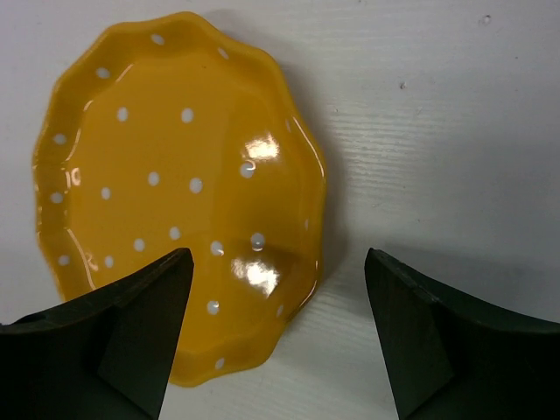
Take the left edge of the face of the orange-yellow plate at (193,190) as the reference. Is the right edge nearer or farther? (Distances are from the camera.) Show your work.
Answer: Normal (right, down, forward): x=-0.38, y=0.11, z=-0.92
Result: nearer
